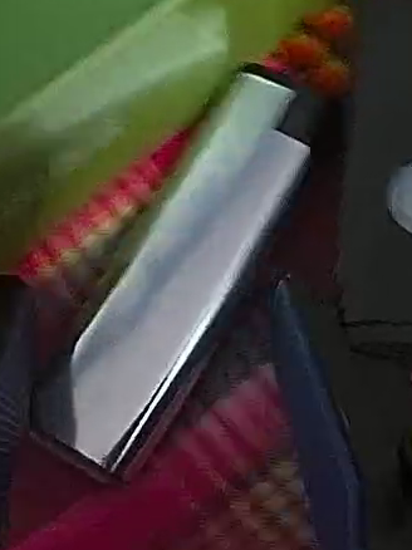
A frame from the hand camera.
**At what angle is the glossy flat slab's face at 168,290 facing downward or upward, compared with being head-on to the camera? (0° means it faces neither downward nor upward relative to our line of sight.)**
18° up

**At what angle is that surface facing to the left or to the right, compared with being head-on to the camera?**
6° left

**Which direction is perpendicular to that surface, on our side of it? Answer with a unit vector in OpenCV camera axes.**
[-0.05, -0.32, -0.94]

